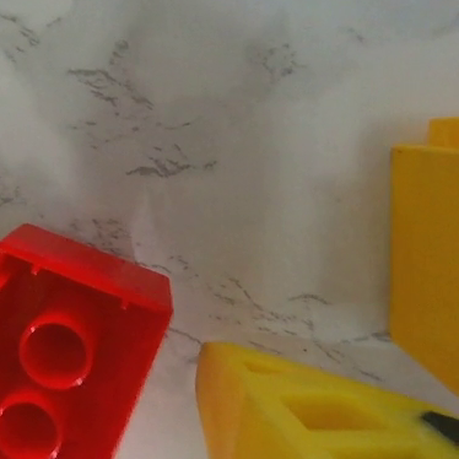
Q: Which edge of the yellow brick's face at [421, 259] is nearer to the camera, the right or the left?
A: Right
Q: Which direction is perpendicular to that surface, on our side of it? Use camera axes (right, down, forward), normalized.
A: (-0.98, 0.05, -0.18)
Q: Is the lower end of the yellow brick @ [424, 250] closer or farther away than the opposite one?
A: Farther away
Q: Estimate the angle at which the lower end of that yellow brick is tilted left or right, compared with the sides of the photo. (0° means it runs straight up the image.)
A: 0 degrees
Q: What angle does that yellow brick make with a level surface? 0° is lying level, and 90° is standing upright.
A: 1 degree
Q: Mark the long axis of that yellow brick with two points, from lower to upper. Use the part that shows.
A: [425, 388] and [423, 119]
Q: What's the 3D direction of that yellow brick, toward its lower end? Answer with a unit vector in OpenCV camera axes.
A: (0.01, 0.98, 0.18)
